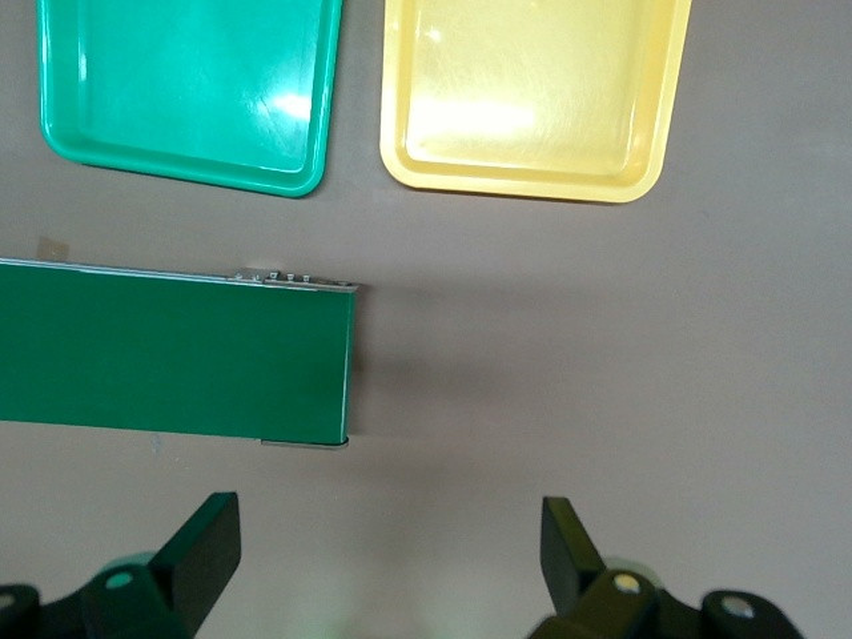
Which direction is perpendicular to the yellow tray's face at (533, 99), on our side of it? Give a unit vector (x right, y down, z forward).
(0.02, 0.25, -0.97)

